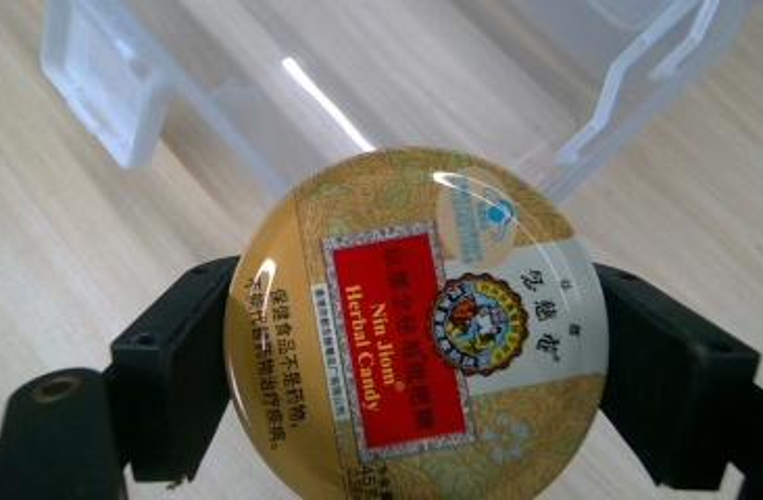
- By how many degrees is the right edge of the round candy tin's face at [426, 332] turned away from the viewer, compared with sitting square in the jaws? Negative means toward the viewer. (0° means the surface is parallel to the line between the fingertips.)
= -1
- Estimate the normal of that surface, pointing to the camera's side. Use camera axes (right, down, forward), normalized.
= [0.04, -0.08, -1.00]
